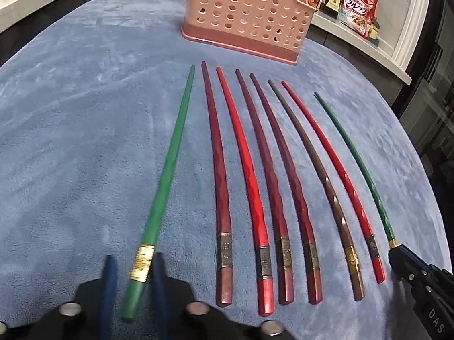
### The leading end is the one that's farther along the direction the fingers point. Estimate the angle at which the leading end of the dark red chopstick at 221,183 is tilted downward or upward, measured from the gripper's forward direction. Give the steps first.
Ends: upper 203,61; lower 223,307
Axis, lower to upper (right, down, forward): [-0.09, -0.78, 0.63]
Fingers: [-0.37, -0.16, 0.92]
Result: 43 degrees upward

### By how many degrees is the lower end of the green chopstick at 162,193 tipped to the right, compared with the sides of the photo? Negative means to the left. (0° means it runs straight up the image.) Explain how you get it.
Ends: lower 125,320; upper 193,64
Result: -15

